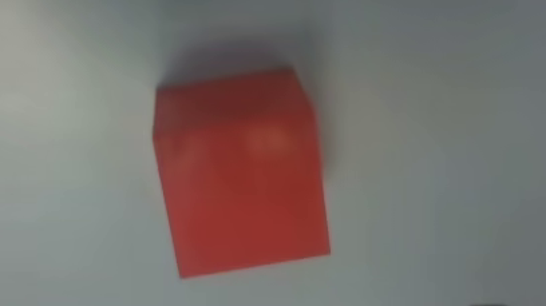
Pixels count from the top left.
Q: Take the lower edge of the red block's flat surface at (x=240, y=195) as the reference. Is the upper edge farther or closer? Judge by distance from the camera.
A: Closer.
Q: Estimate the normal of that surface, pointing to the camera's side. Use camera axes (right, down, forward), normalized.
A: x=0.13, y=0.35, z=-0.93
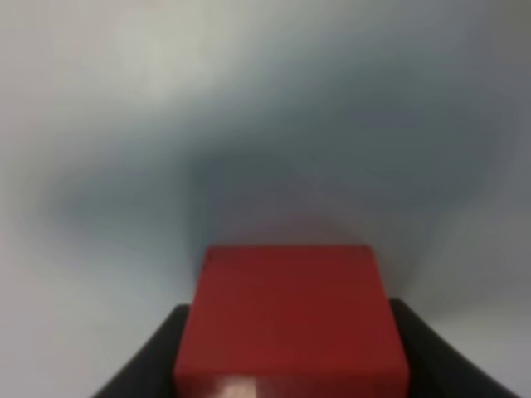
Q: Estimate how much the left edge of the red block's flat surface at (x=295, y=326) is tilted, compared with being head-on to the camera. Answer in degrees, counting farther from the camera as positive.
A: 0
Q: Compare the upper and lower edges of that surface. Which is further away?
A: The upper edge.
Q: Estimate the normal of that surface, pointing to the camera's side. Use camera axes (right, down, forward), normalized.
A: x=-0.04, y=-0.82, z=-0.57
